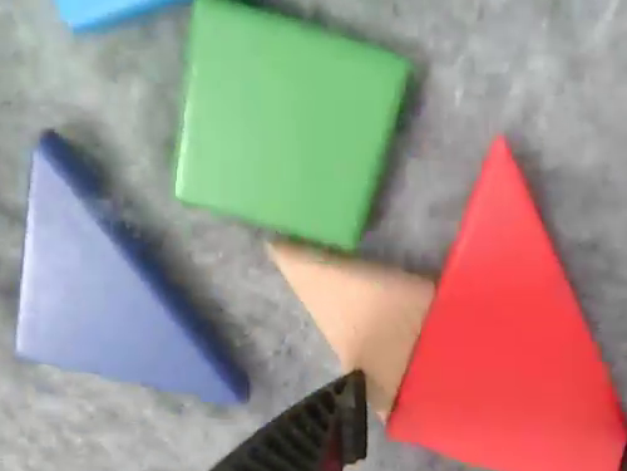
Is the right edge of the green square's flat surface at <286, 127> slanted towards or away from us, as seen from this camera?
towards
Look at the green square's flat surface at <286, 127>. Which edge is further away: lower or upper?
lower
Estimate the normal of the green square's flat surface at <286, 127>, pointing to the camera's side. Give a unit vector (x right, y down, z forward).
[-0.17, 0.34, -0.93]
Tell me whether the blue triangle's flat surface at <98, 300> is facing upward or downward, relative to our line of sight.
down
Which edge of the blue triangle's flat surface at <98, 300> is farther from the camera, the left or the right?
left
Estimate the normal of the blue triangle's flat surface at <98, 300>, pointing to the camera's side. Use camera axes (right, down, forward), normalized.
[-0.14, 0.32, -0.94]
